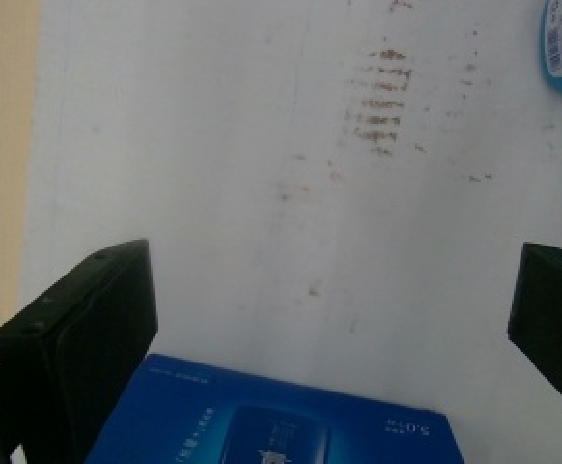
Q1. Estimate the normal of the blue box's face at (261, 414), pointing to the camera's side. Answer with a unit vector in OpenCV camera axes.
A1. (0.16, -0.97, -0.19)

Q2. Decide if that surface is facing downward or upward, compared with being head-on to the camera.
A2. Upward

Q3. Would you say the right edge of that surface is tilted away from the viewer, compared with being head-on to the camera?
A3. Yes

